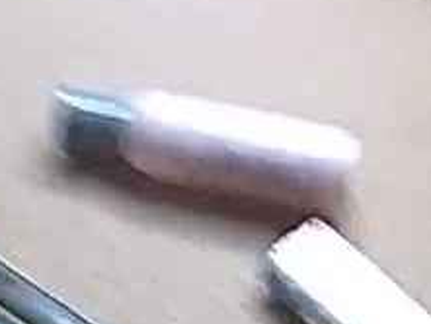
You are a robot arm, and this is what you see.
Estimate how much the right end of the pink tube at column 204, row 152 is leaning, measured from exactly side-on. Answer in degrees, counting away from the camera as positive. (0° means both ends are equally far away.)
-10

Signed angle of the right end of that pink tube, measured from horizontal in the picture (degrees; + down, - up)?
11

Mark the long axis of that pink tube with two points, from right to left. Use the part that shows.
column 357, row 184 and column 49, row 125

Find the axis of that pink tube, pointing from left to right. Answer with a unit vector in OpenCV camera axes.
(0.97, 0.18, -0.16)

